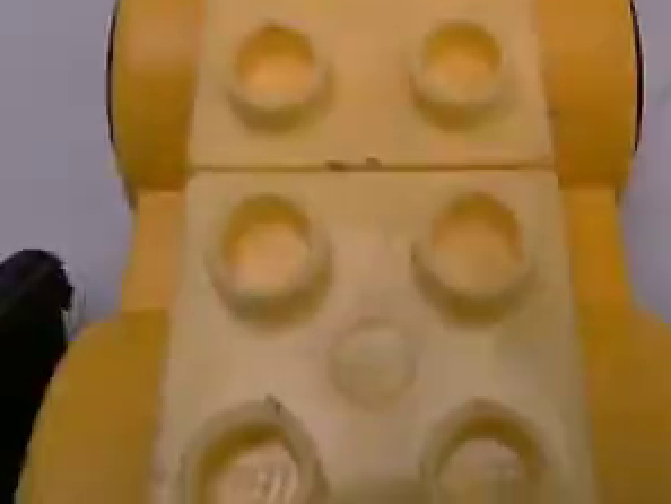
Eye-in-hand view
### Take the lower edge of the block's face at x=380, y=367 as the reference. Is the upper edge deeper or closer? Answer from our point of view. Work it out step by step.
Normal (right, down, forward): [-0.06, -0.46, -0.89]
Result: deeper

